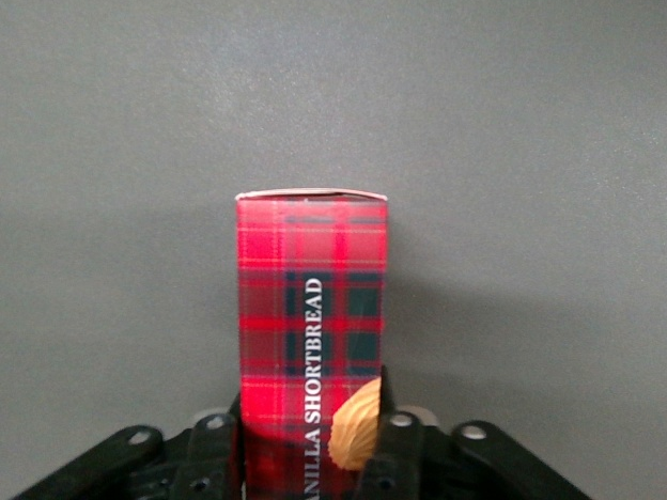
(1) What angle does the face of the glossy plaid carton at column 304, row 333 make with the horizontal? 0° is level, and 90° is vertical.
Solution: 2 deg
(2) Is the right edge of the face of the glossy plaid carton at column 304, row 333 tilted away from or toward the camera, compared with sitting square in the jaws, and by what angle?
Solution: 1 deg toward
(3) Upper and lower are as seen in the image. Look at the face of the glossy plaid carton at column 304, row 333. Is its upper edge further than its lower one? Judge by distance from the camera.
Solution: no
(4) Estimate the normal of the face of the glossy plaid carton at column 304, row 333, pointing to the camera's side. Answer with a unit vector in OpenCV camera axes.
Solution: [-0.03, 0.14, -0.99]
